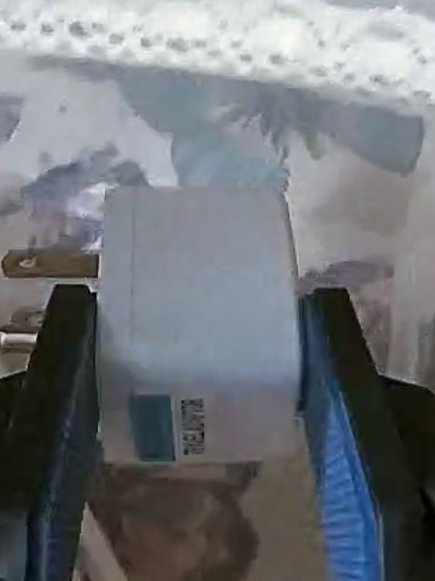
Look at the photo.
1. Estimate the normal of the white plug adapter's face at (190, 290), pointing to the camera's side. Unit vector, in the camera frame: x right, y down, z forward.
[0.04, -0.63, -0.77]
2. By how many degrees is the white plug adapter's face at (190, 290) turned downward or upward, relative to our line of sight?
39° up
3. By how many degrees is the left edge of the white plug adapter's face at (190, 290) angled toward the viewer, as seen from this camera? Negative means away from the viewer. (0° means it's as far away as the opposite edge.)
1
